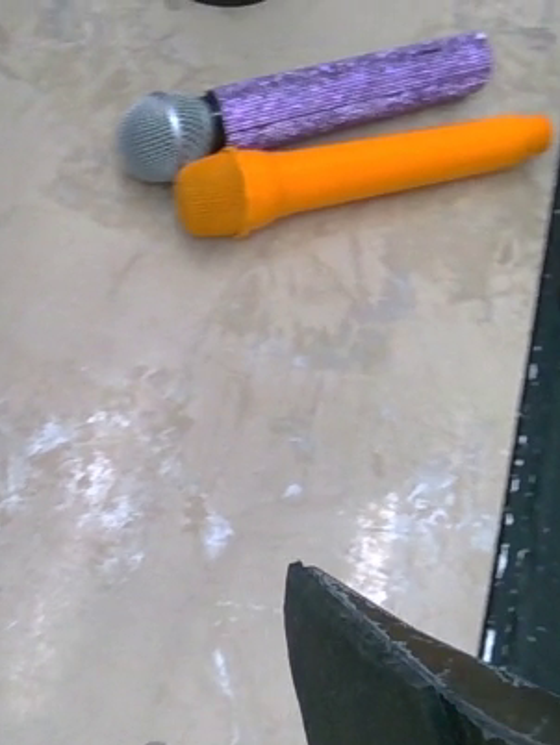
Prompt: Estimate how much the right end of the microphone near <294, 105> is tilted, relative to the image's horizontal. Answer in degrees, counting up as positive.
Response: 14

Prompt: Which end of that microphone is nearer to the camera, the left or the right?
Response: left

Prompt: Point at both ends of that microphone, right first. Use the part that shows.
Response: <492, 56> and <118, 149>

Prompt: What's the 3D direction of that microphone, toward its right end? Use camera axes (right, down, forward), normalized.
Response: x=0.86, y=-0.28, z=0.42

